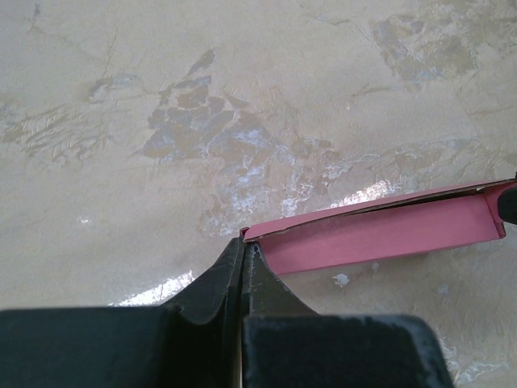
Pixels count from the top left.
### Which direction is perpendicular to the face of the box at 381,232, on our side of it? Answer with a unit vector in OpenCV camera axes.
[-0.05, -0.10, -0.99]

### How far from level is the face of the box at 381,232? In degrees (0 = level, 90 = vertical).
12 degrees

